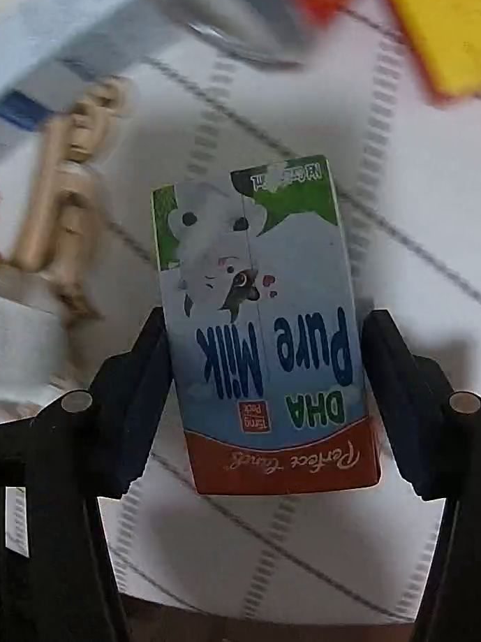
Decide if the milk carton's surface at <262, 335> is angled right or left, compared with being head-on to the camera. Left
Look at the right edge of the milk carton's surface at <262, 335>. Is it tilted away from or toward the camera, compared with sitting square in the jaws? Toward the camera
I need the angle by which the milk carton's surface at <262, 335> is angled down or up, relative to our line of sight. Down by 5°
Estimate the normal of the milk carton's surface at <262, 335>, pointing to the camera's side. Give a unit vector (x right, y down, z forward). x=-0.21, y=0.05, z=-0.98
